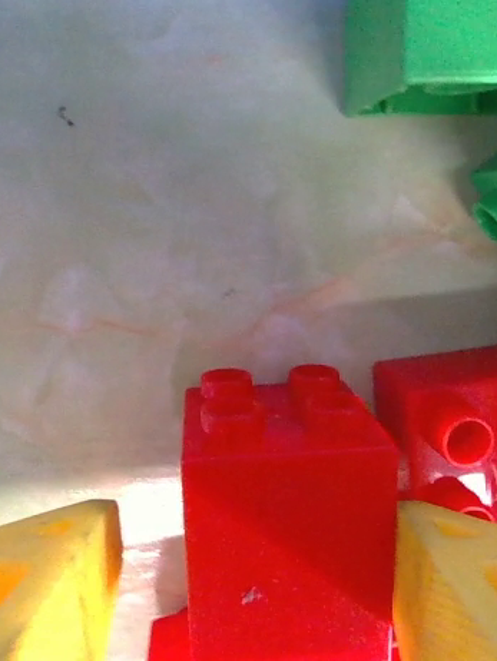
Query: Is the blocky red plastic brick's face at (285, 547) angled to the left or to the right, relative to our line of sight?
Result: to the right
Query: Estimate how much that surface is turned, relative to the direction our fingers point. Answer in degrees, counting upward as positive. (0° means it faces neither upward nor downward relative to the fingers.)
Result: 17
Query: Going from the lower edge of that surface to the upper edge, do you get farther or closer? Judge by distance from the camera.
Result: closer
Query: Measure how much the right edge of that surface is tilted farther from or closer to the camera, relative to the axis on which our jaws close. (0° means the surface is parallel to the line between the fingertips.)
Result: 5° farther from the camera
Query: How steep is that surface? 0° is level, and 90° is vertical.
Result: 1°
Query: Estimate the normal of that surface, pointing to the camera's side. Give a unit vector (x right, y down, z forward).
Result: (0.08, 0.24, -0.97)
